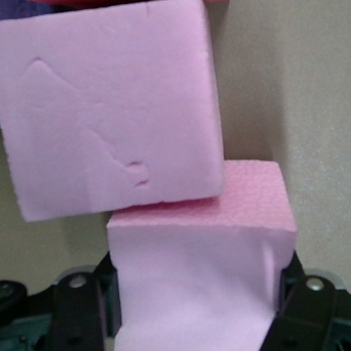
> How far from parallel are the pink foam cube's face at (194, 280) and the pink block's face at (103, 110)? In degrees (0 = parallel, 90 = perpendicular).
2 degrees
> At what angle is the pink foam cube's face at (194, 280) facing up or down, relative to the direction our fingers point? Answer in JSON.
{"direction": "down", "degrees": 8}
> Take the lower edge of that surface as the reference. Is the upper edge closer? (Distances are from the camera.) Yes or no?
yes
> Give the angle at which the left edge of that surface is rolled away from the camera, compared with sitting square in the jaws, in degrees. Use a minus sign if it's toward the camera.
-1
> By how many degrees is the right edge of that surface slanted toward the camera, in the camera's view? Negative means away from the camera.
4
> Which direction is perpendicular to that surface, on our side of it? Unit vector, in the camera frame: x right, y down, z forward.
x=-0.11, y=0.37, z=-0.92
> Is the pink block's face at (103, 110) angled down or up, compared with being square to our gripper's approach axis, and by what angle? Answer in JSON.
{"direction": "down", "degrees": 6}
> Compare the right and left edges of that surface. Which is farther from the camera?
left
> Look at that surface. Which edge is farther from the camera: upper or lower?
lower
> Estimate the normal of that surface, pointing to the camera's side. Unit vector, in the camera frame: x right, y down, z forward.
x=-0.09, y=0.34, z=-0.94
